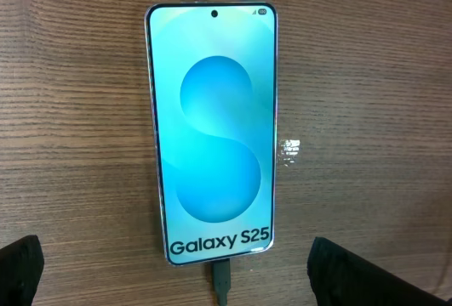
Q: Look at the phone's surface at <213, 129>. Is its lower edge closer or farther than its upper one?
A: Farther.
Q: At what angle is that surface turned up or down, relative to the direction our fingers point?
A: Up by 14°.
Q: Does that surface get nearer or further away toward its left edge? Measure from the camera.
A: Nearer.
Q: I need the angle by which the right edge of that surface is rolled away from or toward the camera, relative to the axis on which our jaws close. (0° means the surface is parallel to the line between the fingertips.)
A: Away by 11°.
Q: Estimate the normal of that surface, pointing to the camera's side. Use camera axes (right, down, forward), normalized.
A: x=0.34, y=0.21, z=-0.92
